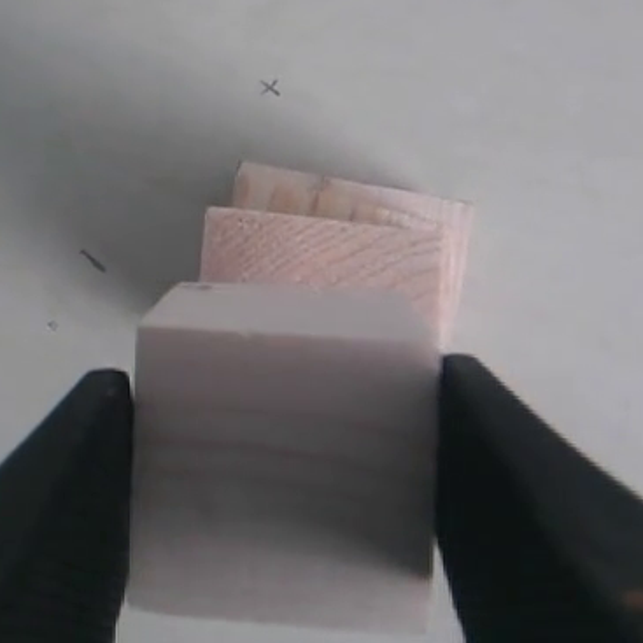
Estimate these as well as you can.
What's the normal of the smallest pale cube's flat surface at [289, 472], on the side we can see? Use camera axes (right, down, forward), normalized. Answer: (0.03, 0.16, -0.99)
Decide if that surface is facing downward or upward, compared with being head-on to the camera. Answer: Downward
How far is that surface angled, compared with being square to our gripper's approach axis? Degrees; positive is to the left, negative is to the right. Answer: 4
